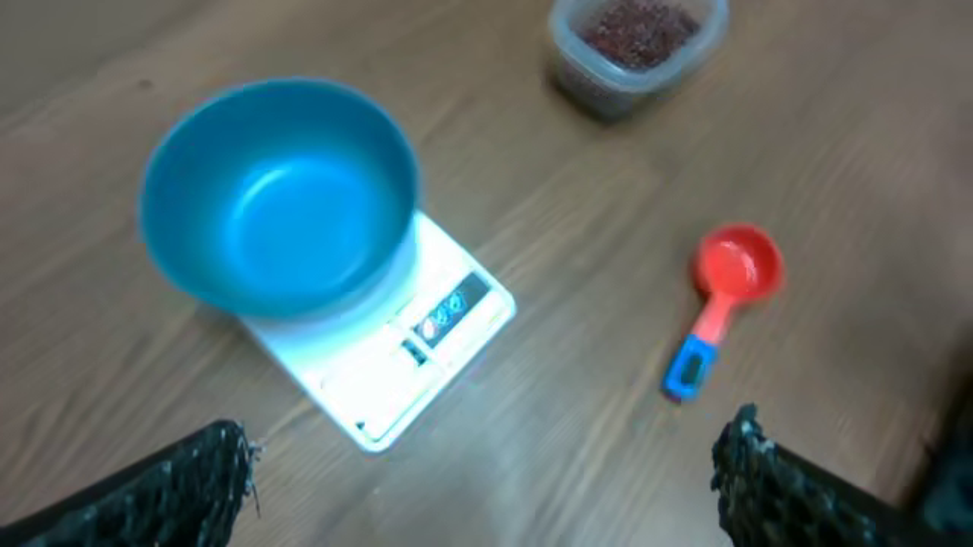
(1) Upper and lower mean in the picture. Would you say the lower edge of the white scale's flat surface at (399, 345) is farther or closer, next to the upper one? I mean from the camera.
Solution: closer
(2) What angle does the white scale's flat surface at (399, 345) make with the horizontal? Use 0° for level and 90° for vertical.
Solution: 6°
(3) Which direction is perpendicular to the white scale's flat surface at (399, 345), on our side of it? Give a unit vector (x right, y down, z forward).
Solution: [0.17, -0.29, -0.94]
